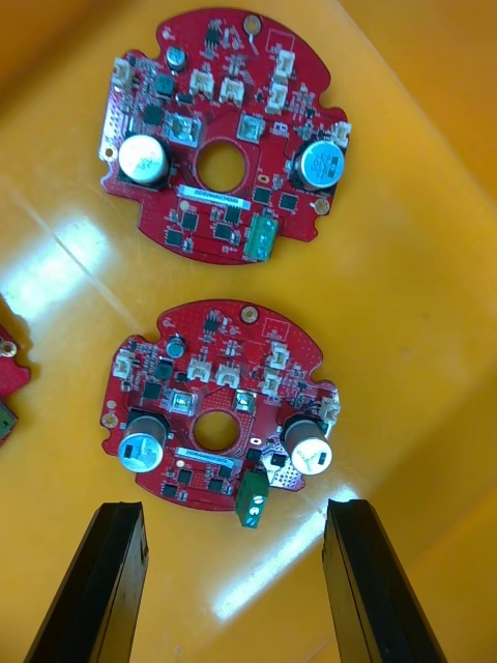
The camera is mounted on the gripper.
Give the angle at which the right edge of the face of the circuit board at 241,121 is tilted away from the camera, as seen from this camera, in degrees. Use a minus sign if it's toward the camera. 5
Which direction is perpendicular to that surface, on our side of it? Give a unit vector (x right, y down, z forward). x=0.10, y=0.26, z=-0.96
